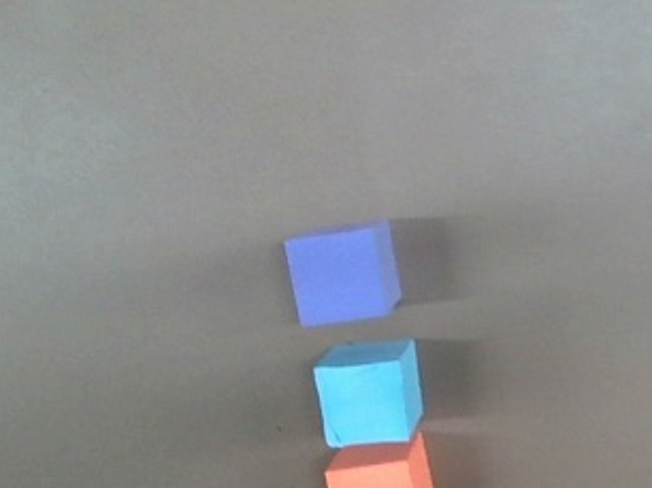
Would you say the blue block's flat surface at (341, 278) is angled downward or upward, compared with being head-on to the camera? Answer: down
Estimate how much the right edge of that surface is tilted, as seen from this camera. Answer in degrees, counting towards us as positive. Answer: 15
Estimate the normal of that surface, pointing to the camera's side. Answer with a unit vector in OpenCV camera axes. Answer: x=-0.26, y=0.18, z=-0.95
